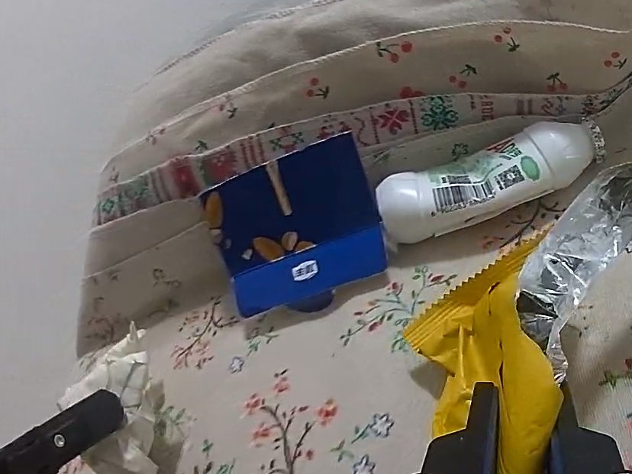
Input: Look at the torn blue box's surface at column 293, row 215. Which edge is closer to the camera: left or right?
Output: right
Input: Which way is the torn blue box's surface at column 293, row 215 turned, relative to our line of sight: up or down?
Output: down
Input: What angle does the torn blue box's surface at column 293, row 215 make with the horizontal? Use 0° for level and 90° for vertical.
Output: 61 degrees
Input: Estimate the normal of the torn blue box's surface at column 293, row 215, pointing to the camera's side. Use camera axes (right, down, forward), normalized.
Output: [-0.29, 0.23, -0.93]
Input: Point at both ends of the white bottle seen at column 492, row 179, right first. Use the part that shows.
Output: column 602, row 138 and column 383, row 225
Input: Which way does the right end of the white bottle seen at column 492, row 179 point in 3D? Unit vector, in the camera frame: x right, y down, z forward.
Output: [0.87, -0.39, -0.31]
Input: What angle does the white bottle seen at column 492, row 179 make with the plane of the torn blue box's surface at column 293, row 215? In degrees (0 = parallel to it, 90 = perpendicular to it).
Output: 3 degrees
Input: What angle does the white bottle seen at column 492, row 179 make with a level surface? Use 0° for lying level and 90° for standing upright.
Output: 1 degree
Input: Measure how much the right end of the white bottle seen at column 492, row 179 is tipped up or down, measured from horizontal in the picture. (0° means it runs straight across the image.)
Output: up by 21 degrees
